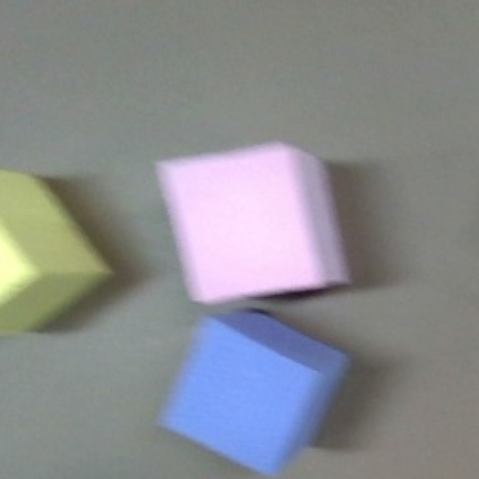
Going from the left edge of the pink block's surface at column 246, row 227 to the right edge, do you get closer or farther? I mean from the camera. closer
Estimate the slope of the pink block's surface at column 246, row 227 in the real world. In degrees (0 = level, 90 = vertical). 1°
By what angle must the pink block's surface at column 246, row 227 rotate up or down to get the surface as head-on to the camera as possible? turn it down by 3°
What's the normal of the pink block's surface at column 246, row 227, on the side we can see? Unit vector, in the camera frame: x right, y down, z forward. [-0.34, -0.03, -0.94]
